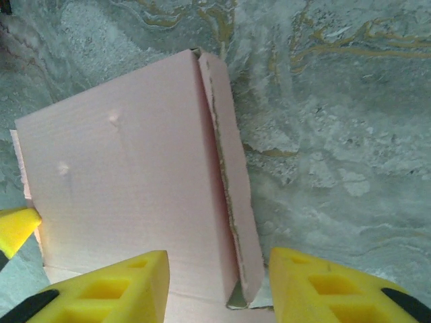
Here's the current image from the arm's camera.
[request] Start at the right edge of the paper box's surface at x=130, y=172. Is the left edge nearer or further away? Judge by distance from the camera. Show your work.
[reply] Normal (right, down, forward): [-0.51, 0.11, -0.85]
Result: Further away
